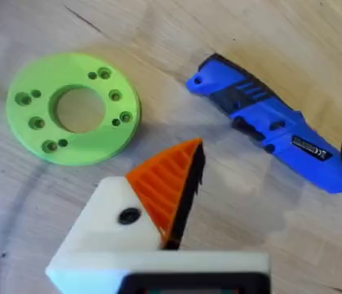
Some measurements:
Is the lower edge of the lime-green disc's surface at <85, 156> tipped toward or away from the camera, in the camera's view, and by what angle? 0°
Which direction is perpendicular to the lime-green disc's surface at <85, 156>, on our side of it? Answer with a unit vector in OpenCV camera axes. x=0.13, y=-0.03, z=-0.99
